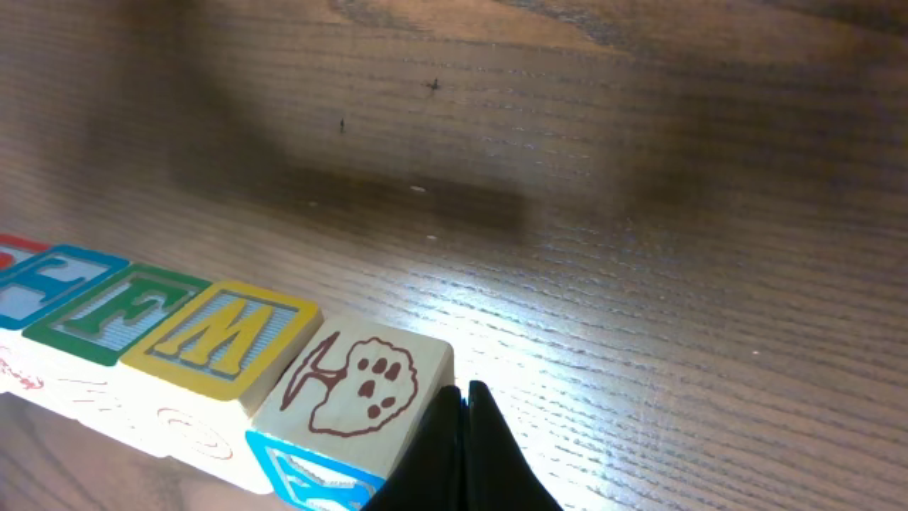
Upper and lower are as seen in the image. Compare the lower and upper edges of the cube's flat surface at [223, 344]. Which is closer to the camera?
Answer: The lower edge
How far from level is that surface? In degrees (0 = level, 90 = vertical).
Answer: 64°
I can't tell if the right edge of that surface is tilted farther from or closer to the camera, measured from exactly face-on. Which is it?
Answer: Closer to the camera
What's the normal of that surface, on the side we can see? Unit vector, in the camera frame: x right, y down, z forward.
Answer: x=-0.07, y=-0.83, z=-0.56
